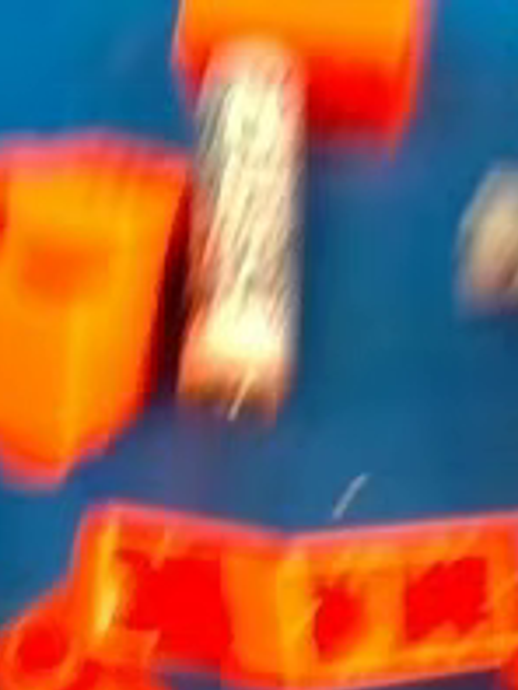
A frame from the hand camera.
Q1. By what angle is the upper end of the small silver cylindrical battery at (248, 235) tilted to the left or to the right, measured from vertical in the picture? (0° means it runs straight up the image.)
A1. 4° right

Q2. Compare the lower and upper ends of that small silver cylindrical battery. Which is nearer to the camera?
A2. lower

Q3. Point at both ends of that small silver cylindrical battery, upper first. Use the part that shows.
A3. (262, 39) and (235, 415)

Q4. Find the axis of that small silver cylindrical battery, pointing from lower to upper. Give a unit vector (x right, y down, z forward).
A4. x=0.08, y=-0.85, z=0.53

